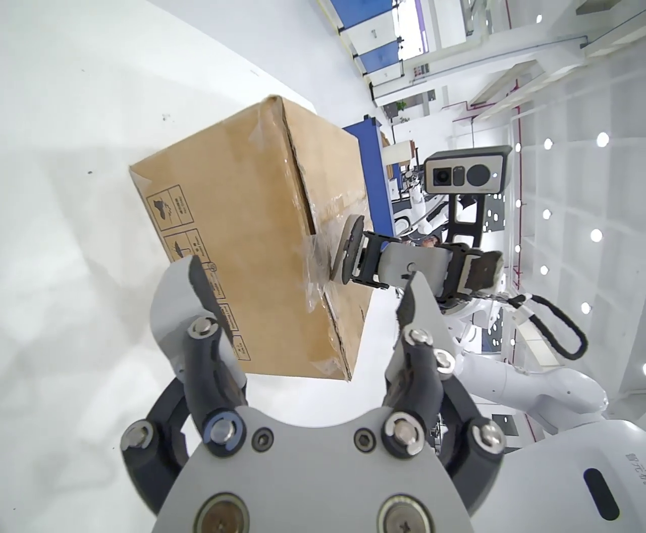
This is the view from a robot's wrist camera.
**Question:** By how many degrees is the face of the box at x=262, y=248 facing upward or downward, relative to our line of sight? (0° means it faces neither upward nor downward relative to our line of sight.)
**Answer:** 21° downward.

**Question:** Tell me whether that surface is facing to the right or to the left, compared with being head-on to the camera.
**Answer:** To the left.

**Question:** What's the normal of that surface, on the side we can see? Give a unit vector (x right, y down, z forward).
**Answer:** x=-0.28, y=0.37, z=-0.89

